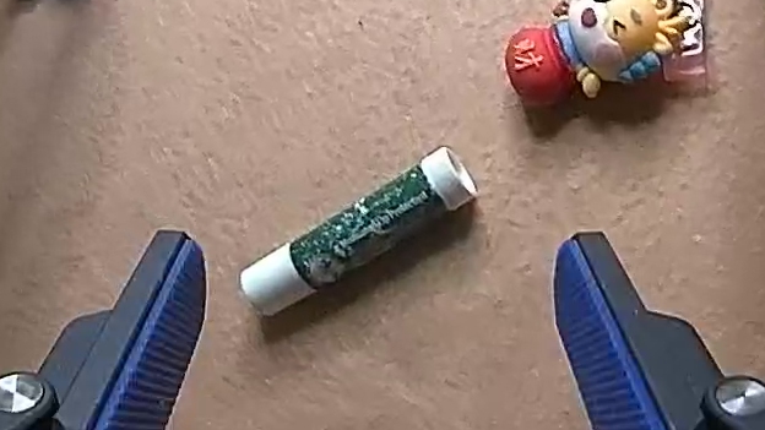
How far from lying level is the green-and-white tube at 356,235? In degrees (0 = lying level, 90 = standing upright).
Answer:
0°
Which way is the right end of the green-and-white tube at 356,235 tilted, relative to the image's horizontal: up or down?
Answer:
up
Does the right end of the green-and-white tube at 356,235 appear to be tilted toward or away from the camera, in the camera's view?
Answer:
toward
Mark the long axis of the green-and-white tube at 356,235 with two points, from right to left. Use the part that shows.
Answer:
465,168 and 247,300
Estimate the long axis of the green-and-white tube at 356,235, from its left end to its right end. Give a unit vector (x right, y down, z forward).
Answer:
[0.82, -0.51, -0.28]
